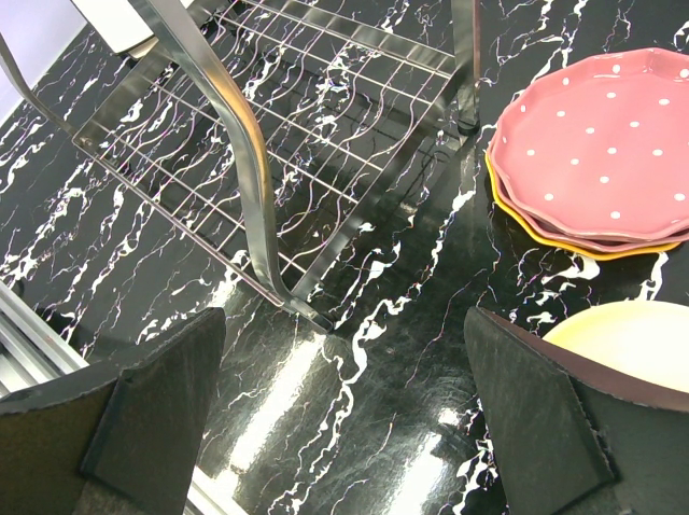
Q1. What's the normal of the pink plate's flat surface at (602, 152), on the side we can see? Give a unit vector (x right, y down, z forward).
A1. x=-0.38, y=-0.47, z=-0.80

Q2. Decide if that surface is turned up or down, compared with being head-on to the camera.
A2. up

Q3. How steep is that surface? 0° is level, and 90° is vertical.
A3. 11 deg

